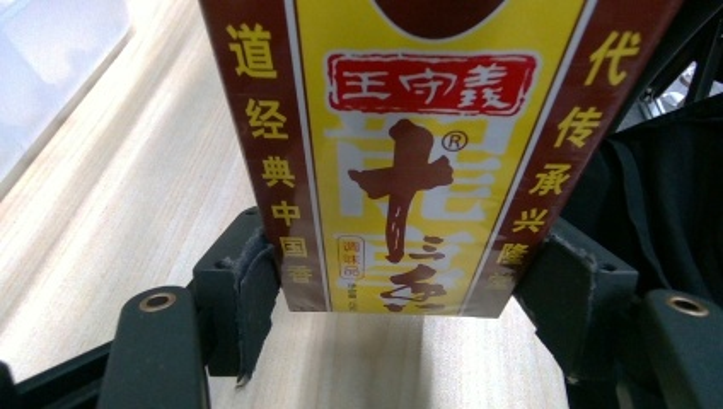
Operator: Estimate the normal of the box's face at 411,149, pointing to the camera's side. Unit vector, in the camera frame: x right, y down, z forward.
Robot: [-0.05, 0.71, -0.70]
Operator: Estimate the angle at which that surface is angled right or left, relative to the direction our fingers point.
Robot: 3 deg left.
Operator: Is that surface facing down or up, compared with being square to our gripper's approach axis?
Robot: Down.
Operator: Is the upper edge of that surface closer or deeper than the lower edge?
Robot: Closer.
